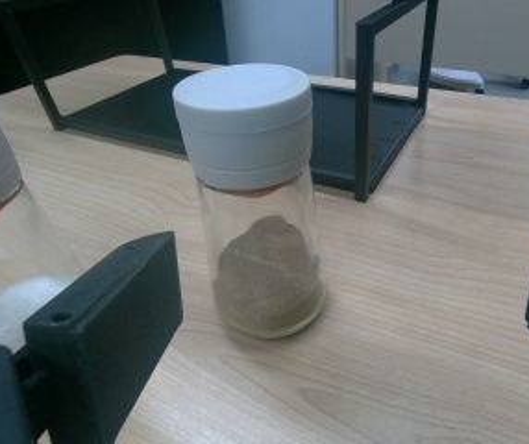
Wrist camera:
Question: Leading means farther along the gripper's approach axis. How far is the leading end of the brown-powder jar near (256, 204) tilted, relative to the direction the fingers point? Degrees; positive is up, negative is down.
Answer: -70

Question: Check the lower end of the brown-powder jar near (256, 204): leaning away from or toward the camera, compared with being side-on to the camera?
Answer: away

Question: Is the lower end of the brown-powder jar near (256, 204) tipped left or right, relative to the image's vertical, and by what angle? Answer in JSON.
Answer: {"direction": "right", "degrees": 8}

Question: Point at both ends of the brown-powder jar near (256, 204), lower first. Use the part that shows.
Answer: (274, 338) and (237, 65)

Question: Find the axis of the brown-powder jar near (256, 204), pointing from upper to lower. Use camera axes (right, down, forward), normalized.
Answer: (0.10, 0.79, 0.61)

